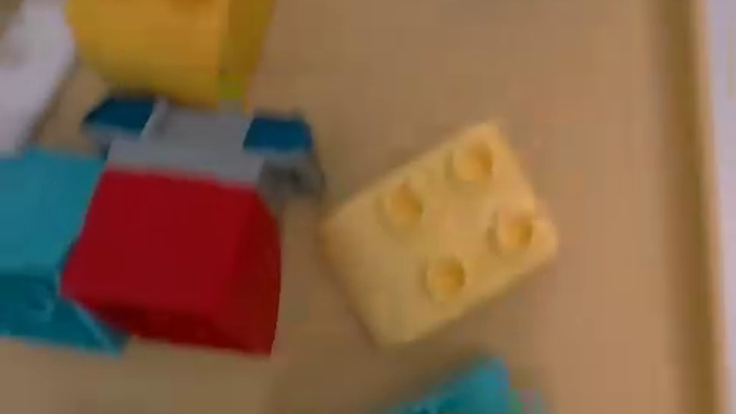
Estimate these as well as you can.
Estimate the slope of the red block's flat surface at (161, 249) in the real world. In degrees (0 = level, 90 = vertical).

21°

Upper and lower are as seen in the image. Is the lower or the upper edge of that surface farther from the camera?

upper

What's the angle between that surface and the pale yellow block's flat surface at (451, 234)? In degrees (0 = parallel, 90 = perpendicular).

16°

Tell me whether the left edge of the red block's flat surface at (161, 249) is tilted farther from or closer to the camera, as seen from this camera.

farther

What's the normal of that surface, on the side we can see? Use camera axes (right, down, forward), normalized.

x=-0.10, y=-0.42, z=-0.90

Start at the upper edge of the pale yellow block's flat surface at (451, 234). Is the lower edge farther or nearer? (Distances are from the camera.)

nearer

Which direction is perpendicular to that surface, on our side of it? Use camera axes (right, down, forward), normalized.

x=-0.24, y=-0.18, z=-0.95

